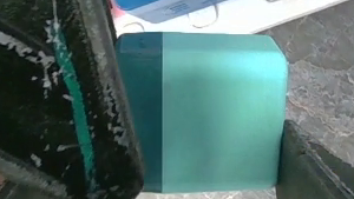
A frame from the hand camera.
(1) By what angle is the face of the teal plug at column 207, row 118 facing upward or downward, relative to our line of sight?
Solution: Down by 20 deg
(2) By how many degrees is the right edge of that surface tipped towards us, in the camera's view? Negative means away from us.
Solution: -7
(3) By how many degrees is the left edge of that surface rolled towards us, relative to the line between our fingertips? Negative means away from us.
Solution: 3
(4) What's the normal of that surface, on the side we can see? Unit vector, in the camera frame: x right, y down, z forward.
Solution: [0.05, 0.30, -0.95]
